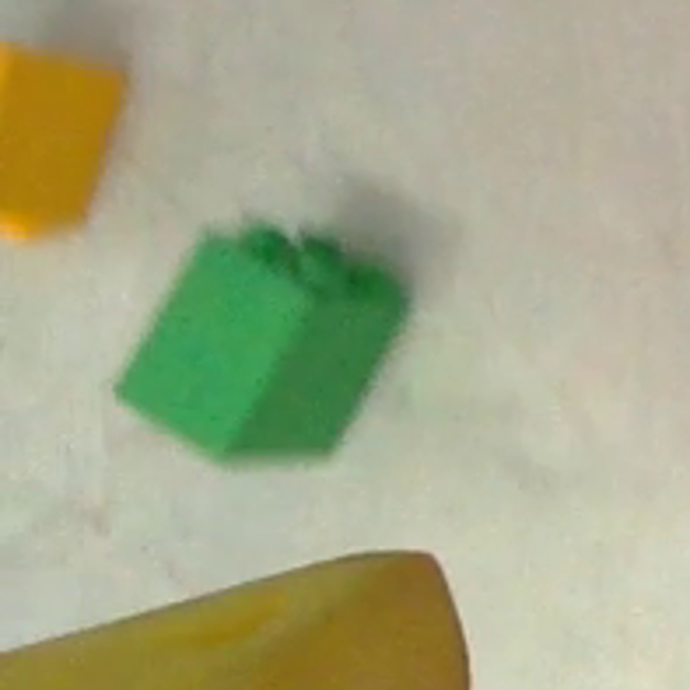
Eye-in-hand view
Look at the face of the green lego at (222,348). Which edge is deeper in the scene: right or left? Left.
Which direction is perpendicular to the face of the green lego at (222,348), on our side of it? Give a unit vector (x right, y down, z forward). (-0.61, -0.06, -0.79)
